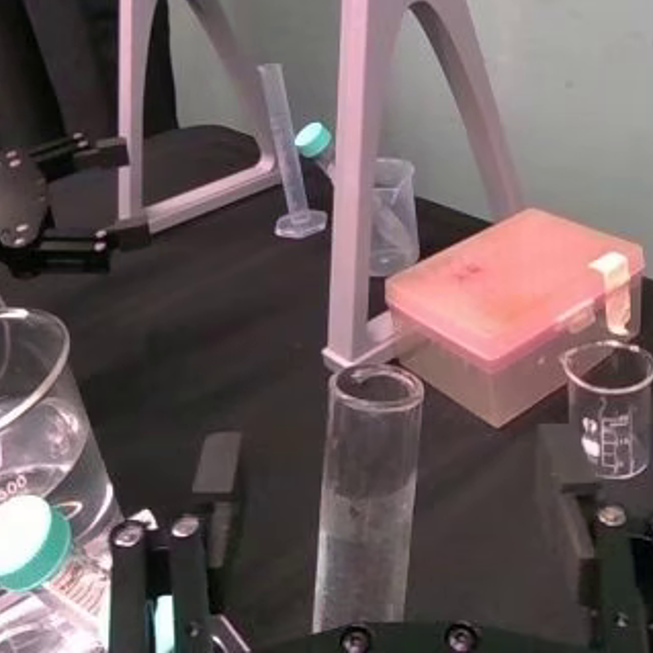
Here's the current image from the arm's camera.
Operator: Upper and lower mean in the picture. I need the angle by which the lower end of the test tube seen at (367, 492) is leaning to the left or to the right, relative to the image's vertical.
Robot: Left by 4 degrees.
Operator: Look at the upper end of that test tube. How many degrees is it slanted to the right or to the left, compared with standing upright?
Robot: Right by 14 degrees.
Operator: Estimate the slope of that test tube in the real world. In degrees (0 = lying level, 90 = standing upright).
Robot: 72 degrees.
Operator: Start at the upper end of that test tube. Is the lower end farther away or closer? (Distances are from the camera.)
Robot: Farther away.
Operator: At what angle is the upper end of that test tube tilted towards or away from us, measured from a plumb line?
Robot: Away by 12 degrees.
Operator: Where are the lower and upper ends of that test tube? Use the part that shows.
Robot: (357, 635) and (375, 364)
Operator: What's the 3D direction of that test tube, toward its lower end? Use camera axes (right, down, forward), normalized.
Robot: [-0.05, 0.94, 0.35]
